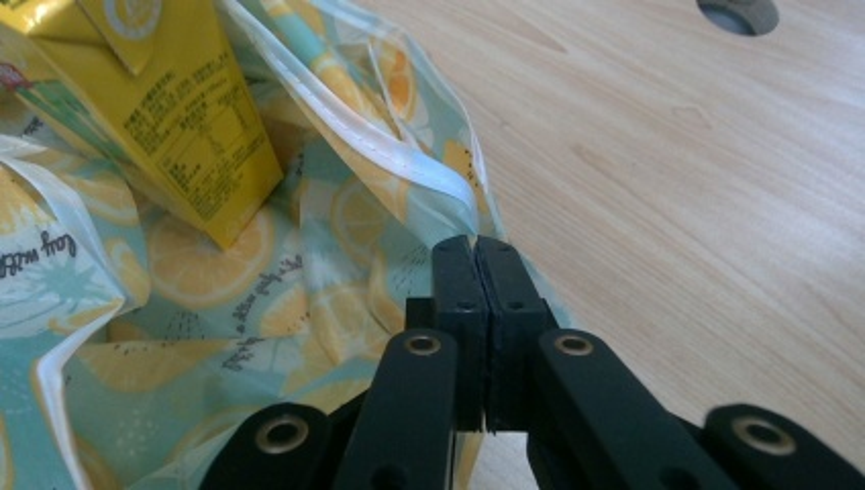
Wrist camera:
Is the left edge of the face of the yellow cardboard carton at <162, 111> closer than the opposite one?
yes

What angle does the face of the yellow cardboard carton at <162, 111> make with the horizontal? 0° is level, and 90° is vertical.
89°

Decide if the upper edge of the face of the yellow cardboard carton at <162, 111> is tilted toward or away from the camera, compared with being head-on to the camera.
toward the camera

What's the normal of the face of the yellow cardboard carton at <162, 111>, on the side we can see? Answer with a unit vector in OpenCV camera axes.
x=0.87, y=0.47, z=-0.15

